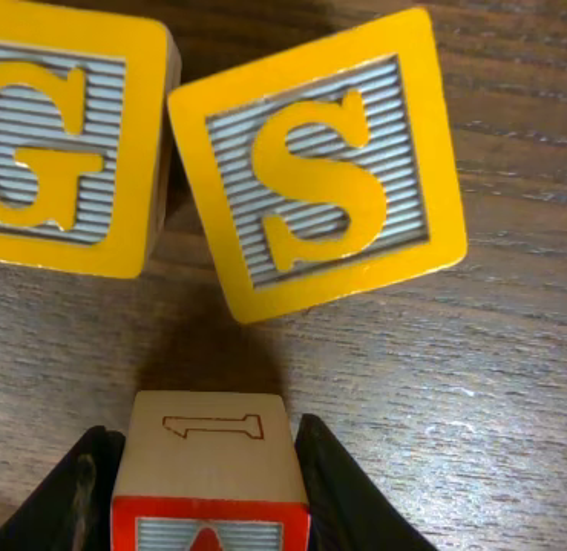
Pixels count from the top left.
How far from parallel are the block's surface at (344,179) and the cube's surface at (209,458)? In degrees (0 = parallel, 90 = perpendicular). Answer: 88°
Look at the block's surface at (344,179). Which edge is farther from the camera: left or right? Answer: the right edge
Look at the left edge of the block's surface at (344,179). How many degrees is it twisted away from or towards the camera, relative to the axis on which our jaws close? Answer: away from the camera by 3°
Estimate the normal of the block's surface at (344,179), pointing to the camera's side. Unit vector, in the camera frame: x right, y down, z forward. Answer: (0.12, 0.30, -0.94)
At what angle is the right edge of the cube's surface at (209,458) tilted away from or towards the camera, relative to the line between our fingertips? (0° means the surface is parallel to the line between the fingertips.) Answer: 0°
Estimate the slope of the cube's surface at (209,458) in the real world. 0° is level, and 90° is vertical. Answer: 88°
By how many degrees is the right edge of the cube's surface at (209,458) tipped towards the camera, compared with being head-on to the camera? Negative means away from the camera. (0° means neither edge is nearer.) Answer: -3
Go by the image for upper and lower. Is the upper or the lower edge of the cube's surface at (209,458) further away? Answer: the upper edge
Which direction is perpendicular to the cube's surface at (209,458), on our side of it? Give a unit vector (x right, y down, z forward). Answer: (0.08, -0.94, -0.32)
